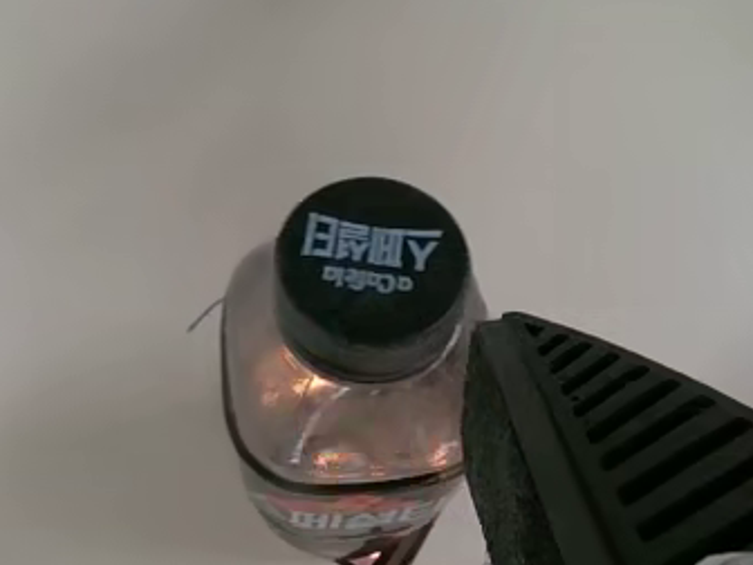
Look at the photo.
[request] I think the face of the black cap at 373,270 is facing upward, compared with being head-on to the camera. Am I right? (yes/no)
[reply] Yes.
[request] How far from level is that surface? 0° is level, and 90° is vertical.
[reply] 1°.
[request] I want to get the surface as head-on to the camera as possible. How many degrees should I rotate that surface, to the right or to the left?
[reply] Turn it left by 6°.
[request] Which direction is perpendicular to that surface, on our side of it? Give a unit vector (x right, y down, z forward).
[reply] (0.09, -0.44, -0.89)
